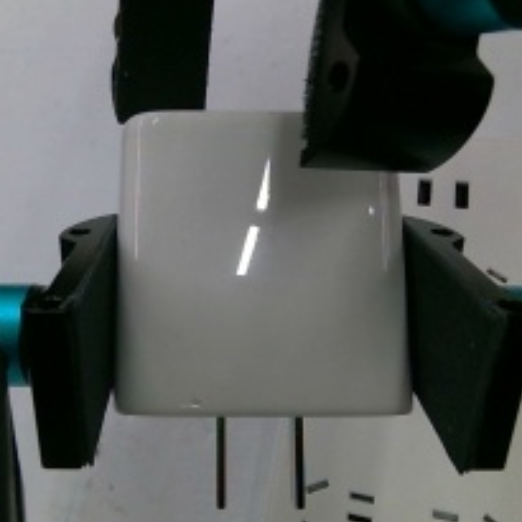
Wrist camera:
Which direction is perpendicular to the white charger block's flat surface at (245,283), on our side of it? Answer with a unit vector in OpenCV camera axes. [0.10, 0.01, -0.99]
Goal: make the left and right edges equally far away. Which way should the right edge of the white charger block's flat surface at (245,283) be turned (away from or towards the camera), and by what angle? Turn it towards the camera by 4°.
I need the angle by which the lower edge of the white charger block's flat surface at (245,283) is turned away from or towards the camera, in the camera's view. Away by 3°.
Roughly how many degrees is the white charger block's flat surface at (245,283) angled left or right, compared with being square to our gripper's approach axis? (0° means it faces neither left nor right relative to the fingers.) 0°.
